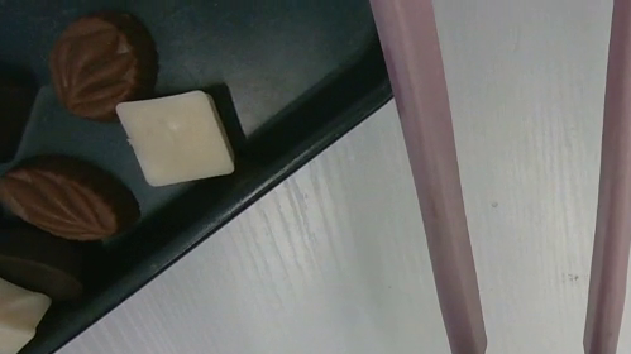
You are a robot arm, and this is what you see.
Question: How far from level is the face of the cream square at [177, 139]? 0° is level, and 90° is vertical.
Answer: 1°.

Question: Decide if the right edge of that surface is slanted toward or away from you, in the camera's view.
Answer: Toward.

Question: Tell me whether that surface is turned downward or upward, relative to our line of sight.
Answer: Down.

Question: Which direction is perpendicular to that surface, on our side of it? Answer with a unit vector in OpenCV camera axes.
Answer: (-0.07, 0.20, -0.98)

